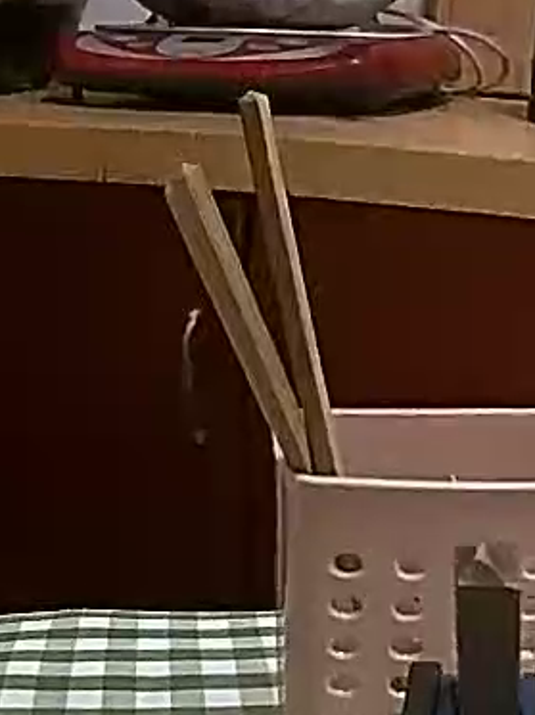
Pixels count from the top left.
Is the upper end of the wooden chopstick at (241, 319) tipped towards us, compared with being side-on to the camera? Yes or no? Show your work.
Ends: upper (178, 165); lower (306, 471)
Axis, lower to upper (right, down, forward): (-0.34, -0.80, -0.50)
Result: yes
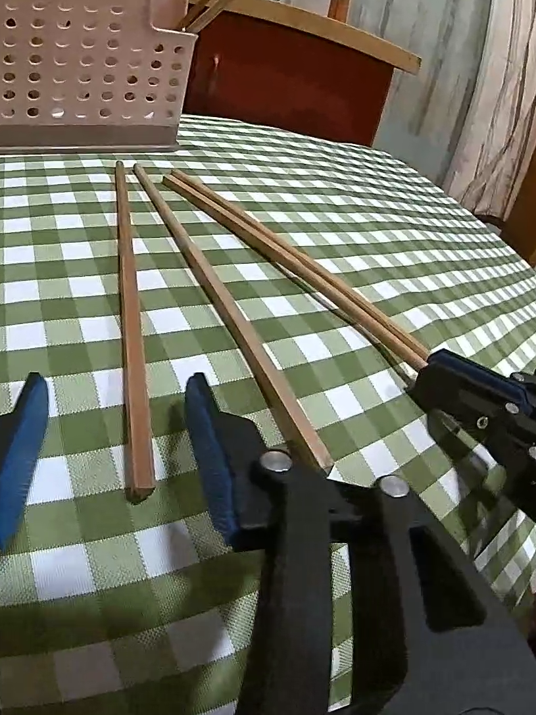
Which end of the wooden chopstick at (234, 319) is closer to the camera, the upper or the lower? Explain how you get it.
Ends: upper (134, 167); lower (323, 475)
Axis, lower to upper (right, down, forward): (-0.46, -0.72, 0.52)
Result: lower
